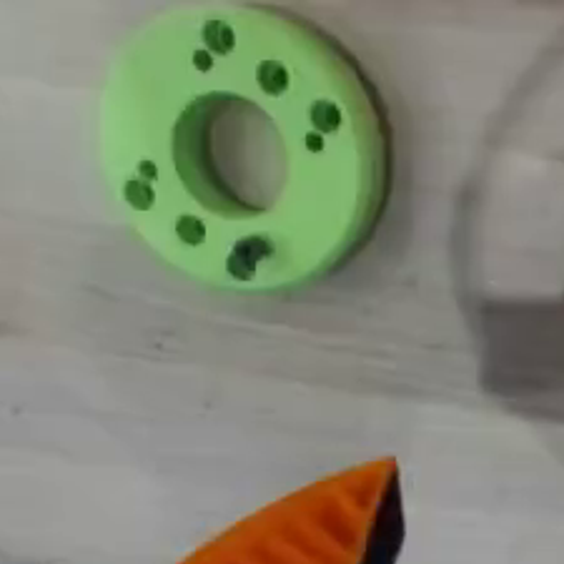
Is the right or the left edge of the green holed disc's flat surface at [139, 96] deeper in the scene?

Left.

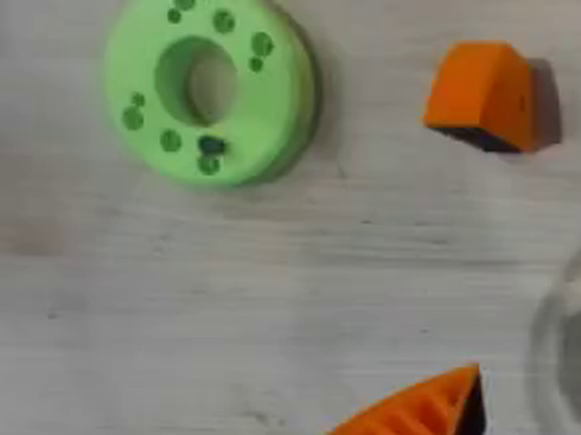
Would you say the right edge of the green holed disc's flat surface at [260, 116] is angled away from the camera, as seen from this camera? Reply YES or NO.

NO

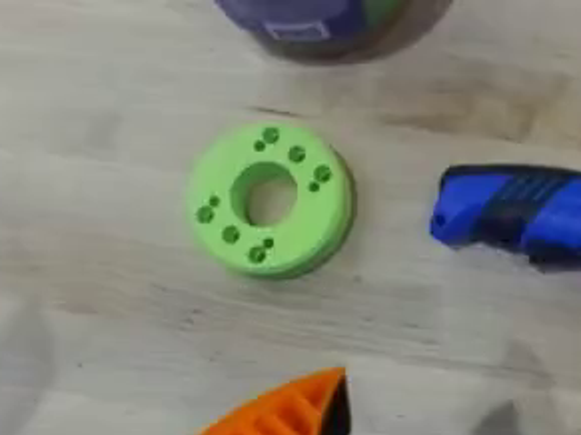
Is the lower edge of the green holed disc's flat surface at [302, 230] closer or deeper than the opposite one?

Closer.

